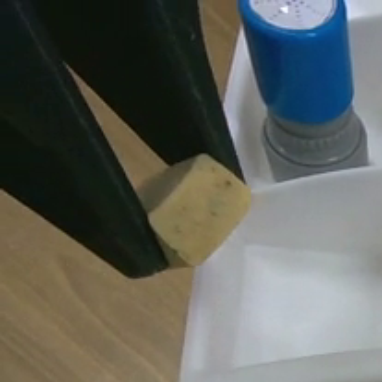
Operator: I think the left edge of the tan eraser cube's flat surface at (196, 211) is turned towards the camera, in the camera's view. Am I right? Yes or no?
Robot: Yes.
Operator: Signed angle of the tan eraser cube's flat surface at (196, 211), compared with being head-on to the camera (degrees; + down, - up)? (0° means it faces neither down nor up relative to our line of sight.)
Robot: 6
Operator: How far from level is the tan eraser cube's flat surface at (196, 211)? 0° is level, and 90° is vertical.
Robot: 61 degrees.
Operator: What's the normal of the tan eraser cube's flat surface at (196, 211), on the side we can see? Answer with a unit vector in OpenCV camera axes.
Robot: x=0.52, y=0.08, z=-0.85
